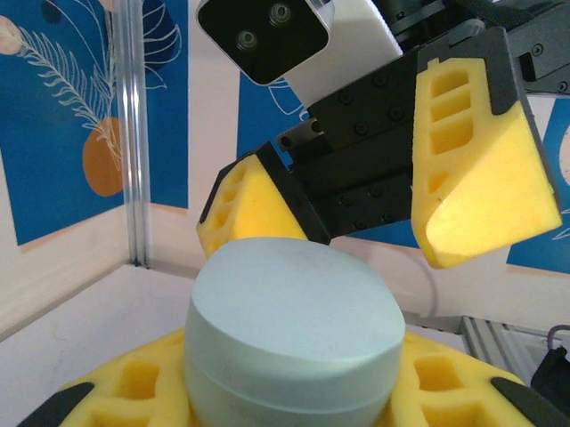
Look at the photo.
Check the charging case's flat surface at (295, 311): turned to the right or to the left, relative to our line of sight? to the right
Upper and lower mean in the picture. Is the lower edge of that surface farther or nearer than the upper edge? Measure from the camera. nearer
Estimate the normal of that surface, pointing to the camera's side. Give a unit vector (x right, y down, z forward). x=0.15, y=-0.93, z=-0.33
